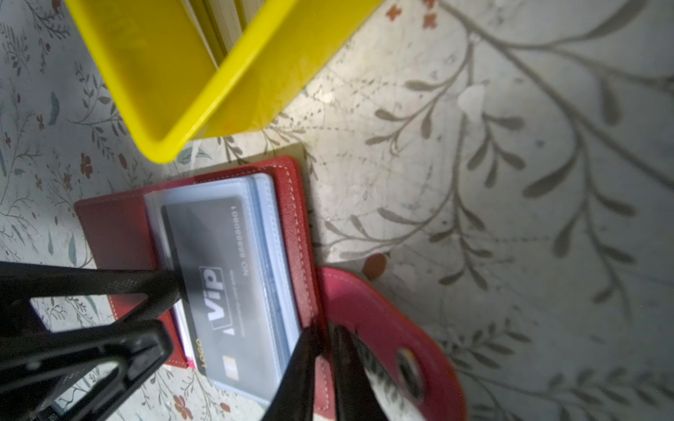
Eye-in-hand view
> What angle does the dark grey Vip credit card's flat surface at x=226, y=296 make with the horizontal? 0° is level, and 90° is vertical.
2 deg
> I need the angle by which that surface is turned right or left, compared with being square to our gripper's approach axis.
left by 25 deg
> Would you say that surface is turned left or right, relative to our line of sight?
left
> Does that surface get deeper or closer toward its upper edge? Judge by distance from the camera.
closer
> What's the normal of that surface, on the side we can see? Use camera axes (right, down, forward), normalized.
[-0.38, 0.21, -0.90]
